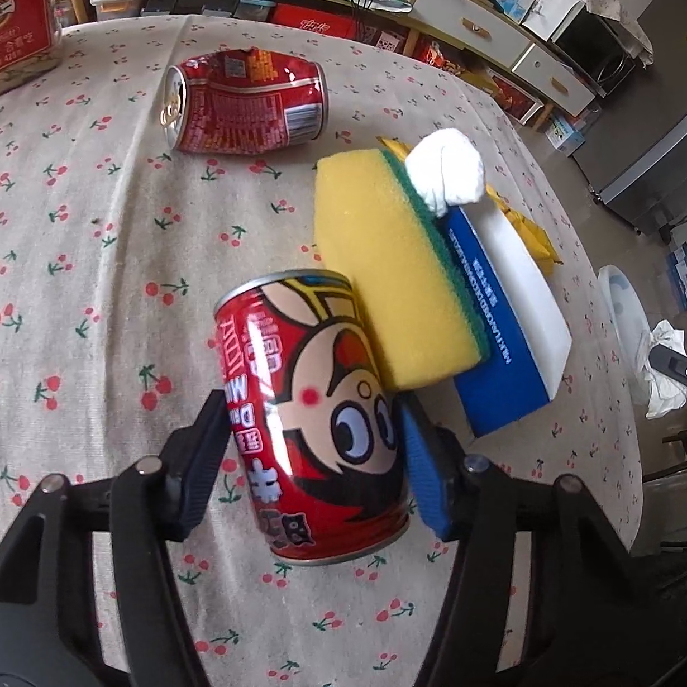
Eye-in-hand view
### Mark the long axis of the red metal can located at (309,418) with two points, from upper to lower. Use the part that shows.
(277,273) and (345,560)

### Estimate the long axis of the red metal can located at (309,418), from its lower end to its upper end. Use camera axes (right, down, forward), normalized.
(-0.24, -0.96, 0.15)

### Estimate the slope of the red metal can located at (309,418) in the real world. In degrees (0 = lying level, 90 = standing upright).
3°

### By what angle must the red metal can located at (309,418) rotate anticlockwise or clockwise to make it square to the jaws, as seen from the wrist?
Turn it clockwise by 15°

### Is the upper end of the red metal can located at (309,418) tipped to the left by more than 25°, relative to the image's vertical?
No

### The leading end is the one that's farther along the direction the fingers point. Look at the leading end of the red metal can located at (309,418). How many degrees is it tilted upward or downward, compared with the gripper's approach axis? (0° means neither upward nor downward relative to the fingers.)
Up by 59°

